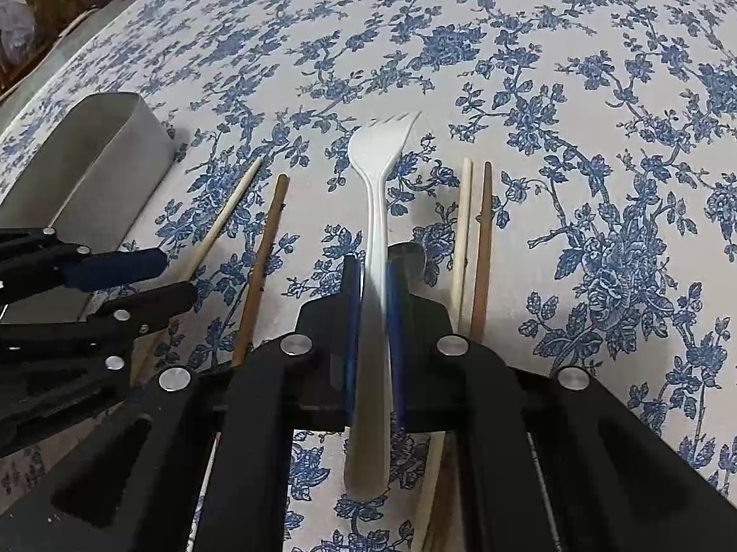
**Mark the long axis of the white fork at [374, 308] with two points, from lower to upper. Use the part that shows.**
[369, 500] and [378, 112]

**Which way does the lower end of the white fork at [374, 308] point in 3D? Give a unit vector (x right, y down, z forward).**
[-0.03, 0.97, -0.26]

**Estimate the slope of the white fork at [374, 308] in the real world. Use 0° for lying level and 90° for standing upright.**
10°.

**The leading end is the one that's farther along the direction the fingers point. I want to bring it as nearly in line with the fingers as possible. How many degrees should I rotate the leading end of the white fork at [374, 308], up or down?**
Turn it down by 45°.

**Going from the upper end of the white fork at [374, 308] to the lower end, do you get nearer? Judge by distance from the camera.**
Yes.

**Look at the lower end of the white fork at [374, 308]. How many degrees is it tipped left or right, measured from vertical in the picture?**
Left by 1°.

